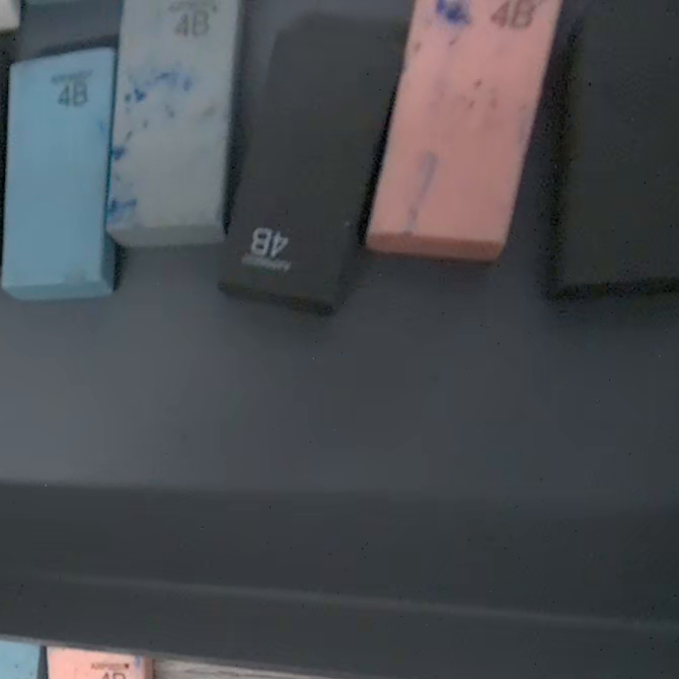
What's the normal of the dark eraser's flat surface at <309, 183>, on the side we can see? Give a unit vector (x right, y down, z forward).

(-0.02, -0.27, -0.96)

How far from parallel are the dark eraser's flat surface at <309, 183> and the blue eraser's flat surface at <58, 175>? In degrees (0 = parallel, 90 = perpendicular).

2 deg.

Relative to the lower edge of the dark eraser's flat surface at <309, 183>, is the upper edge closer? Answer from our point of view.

No.

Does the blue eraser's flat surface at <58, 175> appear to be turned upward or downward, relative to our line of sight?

Up.

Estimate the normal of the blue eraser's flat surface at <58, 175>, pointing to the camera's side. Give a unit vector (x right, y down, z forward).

(-0.05, -0.26, -0.96)

